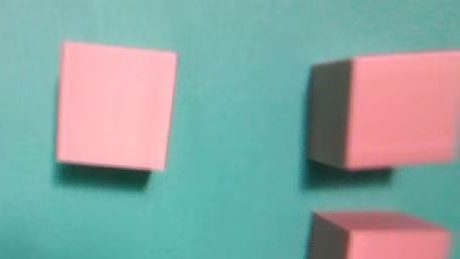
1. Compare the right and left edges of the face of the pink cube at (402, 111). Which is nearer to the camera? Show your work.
Normal (right, down, forward): [0.19, 0.12, -0.97]
Result: the left edge
